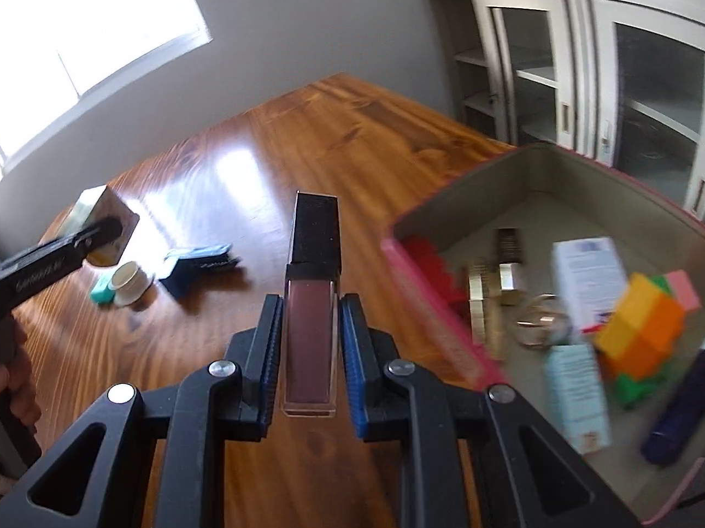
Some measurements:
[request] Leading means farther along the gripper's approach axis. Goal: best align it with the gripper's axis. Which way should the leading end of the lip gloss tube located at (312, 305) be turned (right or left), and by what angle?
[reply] Turn it left by 4 degrees
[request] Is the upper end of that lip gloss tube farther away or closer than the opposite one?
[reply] Farther away
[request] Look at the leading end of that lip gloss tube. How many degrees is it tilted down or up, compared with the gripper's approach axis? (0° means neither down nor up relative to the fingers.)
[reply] Up by 35 degrees
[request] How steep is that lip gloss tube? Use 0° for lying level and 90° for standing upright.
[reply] 12 degrees
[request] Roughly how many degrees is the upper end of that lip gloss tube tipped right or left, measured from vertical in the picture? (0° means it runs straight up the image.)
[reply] Right by 4 degrees
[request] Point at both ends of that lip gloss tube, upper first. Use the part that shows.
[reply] (318, 193) and (304, 416)
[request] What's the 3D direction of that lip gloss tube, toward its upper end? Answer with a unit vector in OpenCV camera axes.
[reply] [-0.02, -0.84, 0.54]
